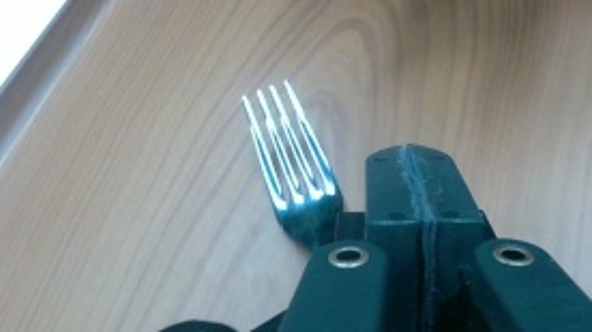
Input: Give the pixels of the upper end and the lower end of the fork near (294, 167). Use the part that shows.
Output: (261, 88) and (324, 243)
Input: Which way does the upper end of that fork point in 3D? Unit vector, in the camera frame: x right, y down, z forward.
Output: x=-0.25, y=-0.62, z=0.74
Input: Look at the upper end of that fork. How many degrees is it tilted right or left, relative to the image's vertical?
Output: Left by 22 degrees
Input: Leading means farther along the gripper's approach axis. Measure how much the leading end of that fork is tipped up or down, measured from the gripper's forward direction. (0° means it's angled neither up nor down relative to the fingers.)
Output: Up by 31 degrees
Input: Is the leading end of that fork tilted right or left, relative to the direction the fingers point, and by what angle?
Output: Left by 25 degrees
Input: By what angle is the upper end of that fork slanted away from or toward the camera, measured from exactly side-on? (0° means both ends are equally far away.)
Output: Away from the camera by 50 degrees
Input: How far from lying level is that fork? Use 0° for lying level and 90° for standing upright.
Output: 9 degrees
